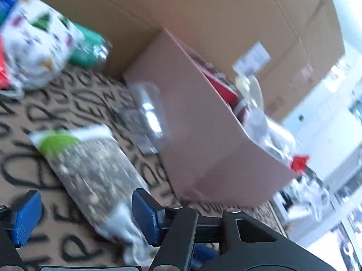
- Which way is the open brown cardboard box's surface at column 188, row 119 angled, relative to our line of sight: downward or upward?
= Up
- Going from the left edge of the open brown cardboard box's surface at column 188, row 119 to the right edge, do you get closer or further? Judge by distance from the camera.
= Closer
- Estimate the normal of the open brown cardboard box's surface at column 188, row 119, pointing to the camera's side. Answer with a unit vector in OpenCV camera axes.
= (-0.60, -0.26, -0.76)
